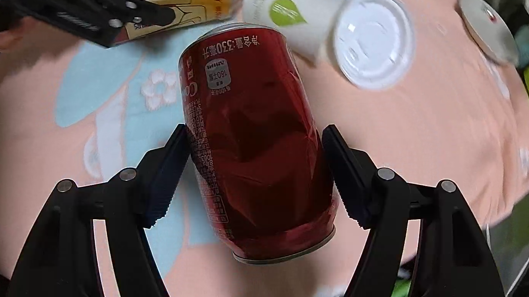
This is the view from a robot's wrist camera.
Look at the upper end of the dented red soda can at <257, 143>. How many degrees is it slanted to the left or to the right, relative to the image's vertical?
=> 13 degrees left.
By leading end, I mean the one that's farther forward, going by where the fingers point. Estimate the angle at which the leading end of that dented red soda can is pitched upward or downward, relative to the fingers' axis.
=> 51 degrees up.
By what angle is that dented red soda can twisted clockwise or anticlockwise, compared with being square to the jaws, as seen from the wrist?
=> 16 degrees anticlockwise.
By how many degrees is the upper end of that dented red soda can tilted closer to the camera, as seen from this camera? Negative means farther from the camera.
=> -7
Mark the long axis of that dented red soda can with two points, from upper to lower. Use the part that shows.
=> <231, 23> and <284, 260>
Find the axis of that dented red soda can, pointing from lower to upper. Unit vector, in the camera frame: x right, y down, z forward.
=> x=-0.22, y=-0.97, z=0.07
